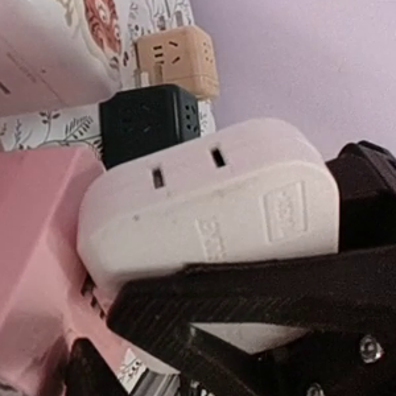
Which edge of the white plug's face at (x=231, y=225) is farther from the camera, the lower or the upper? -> Lower.
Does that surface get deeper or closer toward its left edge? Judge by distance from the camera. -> Closer.
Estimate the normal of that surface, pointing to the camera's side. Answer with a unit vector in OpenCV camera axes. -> (0.16, 0.58, -0.80)
